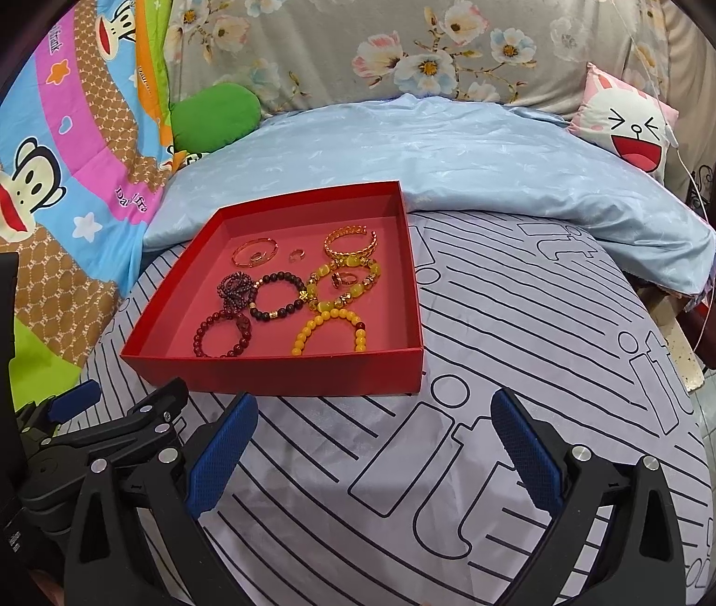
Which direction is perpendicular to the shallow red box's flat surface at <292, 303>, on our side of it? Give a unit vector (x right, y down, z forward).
x=-0.14, y=-0.70, z=-0.70
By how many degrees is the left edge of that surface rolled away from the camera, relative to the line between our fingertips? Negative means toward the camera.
6
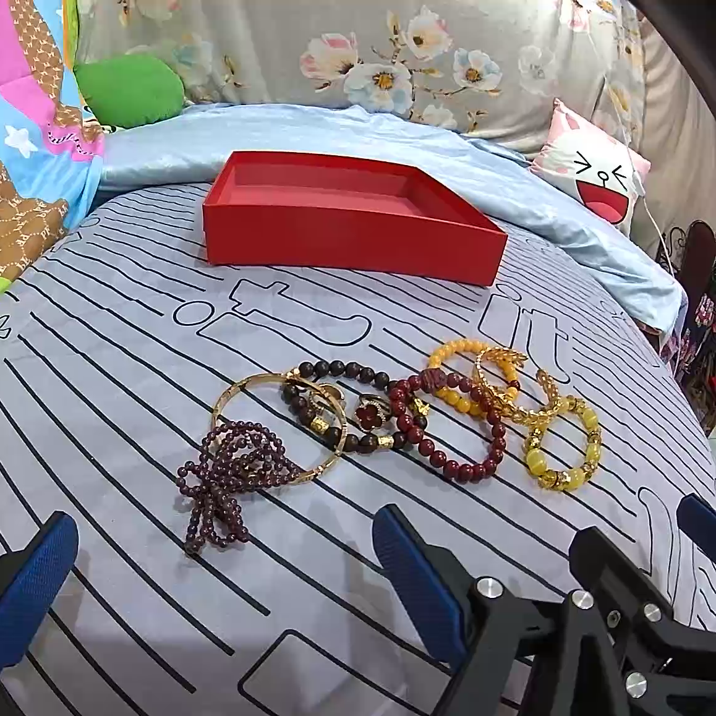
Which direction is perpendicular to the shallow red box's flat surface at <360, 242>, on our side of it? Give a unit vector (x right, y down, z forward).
x=0.14, y=0.67, z=-0.72
